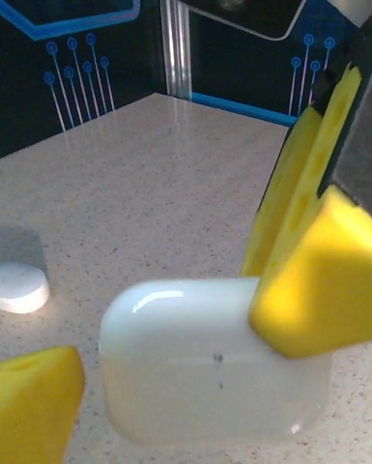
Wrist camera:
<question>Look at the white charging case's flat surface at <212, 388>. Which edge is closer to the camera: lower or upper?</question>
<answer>upper</answer>
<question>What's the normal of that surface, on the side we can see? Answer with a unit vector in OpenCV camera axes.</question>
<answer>[-0.07, 0.18, -0.98]</answer>
